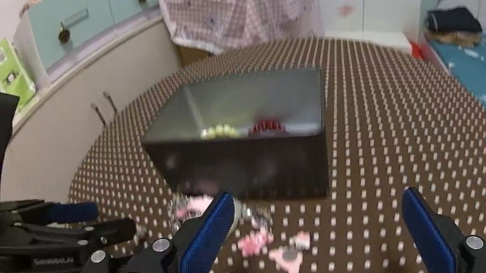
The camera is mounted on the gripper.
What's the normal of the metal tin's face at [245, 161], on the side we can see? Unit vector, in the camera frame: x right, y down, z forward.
x=-0.23, y=0.63, z=-0.74
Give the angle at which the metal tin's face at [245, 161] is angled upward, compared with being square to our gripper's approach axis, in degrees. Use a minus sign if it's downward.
-23
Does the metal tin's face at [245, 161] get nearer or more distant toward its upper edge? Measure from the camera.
Nearer
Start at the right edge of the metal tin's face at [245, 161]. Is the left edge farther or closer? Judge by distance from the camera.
Farther
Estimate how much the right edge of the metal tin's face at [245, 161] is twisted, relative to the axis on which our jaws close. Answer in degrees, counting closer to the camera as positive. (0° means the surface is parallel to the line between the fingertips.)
0
